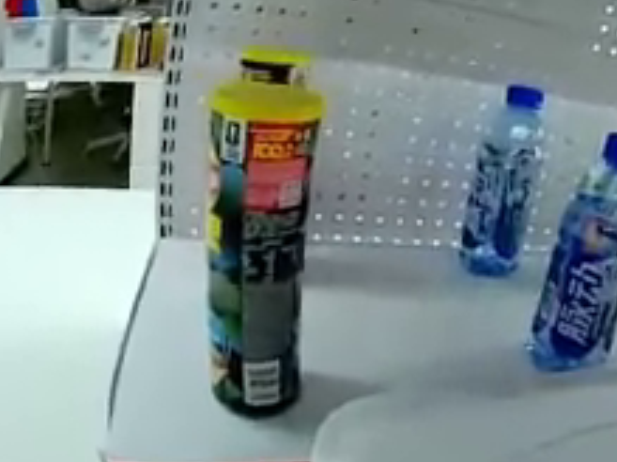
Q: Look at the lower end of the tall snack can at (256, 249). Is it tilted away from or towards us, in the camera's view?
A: Away from us
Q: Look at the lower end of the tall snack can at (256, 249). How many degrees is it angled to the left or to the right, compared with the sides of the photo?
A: 3° to the left
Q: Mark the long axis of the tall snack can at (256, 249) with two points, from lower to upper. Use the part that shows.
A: (257, 415) and (272, 83)
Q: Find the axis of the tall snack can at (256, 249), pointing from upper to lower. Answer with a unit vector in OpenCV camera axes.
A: (-0.09, 0.91, 0.41)
